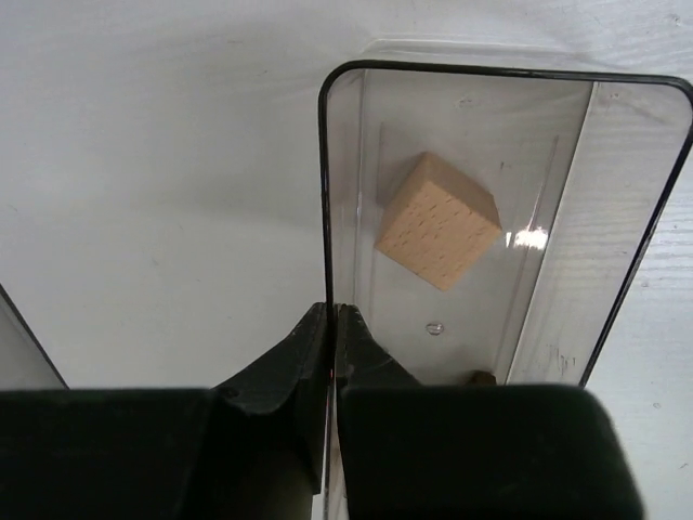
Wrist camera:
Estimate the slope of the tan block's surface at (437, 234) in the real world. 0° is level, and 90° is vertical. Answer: 4 degrees
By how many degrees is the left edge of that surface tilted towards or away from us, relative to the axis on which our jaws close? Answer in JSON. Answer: {"direction": "away", "degrees": 7}
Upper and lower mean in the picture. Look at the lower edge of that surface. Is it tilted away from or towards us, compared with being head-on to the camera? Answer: away
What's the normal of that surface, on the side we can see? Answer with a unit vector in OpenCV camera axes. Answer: (-0.14, 0.46, -0.88)
